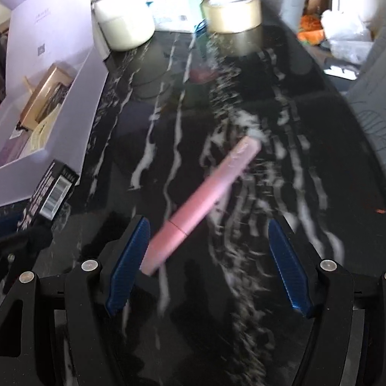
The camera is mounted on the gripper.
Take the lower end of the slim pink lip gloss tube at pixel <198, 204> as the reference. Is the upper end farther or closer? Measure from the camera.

farther

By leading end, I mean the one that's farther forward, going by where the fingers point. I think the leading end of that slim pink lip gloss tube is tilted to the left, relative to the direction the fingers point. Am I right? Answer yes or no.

no

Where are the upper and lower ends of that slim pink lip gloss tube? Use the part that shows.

<255, 137> and <139, 269>

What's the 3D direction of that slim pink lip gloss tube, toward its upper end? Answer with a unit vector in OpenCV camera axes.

(0.65, -0.73, 0.19)

